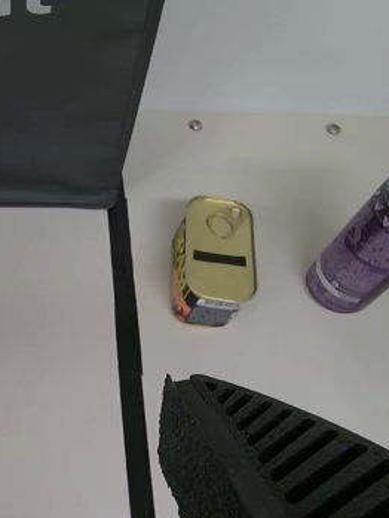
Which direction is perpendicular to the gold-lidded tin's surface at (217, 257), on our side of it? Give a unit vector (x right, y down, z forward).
[0.30, -0.56, -0.77]

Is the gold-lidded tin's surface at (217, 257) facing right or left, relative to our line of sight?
Right.

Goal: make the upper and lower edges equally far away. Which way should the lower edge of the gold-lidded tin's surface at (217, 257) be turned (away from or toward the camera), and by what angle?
Turn it 36 degrees away from the camera.

